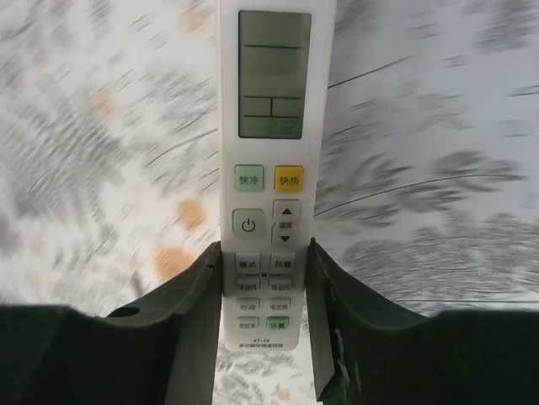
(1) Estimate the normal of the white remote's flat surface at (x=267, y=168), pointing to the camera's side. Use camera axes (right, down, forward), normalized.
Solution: [0.02, 0.43, -0.90]
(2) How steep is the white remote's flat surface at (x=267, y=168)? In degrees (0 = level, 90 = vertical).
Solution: 22°
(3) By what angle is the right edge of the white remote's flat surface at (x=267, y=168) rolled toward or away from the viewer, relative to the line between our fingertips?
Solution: 1° away
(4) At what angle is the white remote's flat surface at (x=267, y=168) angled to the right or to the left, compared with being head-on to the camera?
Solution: 1° right
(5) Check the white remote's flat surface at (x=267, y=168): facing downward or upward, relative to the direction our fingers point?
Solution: Up
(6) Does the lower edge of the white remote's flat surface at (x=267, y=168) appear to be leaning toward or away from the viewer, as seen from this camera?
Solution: Away
